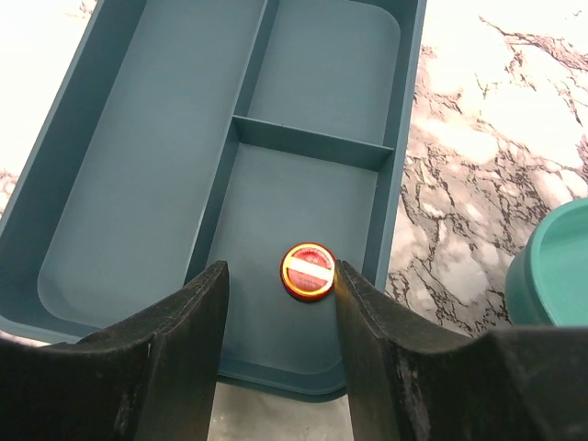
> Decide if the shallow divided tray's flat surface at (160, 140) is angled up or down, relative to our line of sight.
Up
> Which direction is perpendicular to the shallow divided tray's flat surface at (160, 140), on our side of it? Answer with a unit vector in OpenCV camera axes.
[0.03, -0.26, -0.96]
